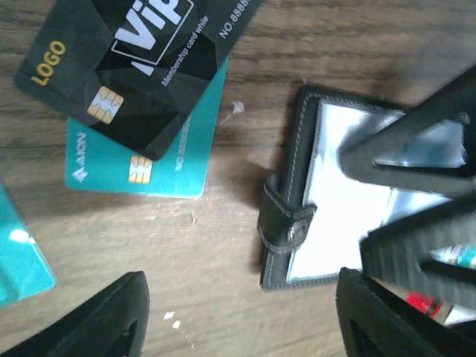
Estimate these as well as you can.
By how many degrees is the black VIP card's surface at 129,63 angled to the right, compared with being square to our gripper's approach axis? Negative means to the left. 20
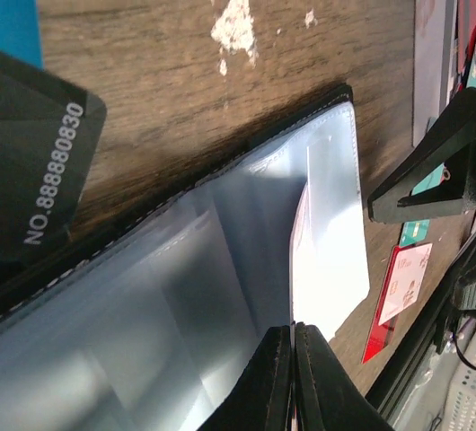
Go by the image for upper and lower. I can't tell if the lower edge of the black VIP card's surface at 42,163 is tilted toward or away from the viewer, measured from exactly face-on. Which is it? Away.
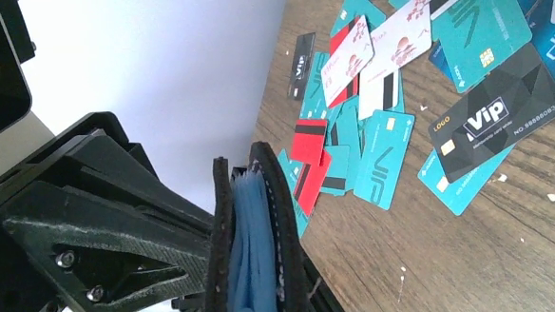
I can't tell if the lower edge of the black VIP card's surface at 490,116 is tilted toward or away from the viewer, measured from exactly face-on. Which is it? Toward.
